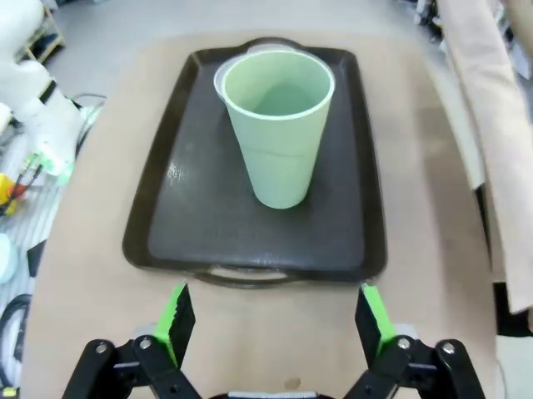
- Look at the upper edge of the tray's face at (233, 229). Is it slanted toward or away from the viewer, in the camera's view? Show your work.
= Normal (right, down, forward): (-0.08, -0.47, -0.88)
Result: Away.
